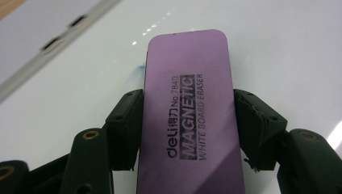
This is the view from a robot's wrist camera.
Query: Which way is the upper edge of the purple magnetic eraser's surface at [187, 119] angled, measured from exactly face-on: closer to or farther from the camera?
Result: farther
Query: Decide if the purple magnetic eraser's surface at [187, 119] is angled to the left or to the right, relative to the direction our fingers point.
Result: left
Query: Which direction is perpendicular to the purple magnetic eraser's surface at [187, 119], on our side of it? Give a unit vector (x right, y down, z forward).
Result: (-0.11, -0.34, -0.94)
